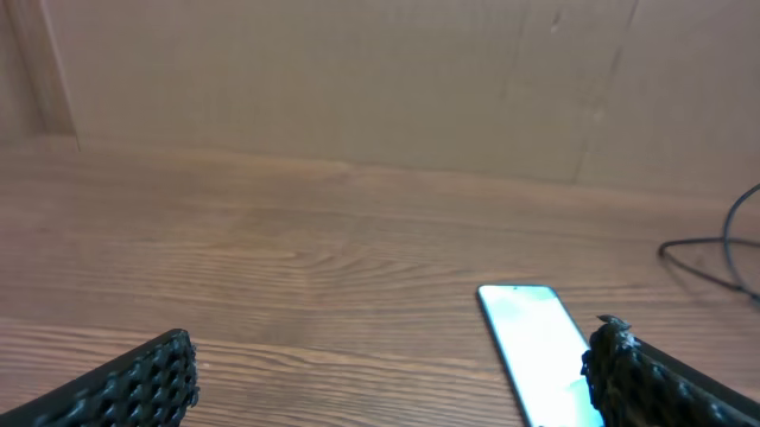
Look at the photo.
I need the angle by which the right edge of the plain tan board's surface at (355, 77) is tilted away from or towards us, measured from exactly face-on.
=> 5 degrees towards
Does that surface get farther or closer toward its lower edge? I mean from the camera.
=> farther
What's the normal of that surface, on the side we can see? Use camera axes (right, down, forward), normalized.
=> x=-0.03, y=0.47, z=-0.88
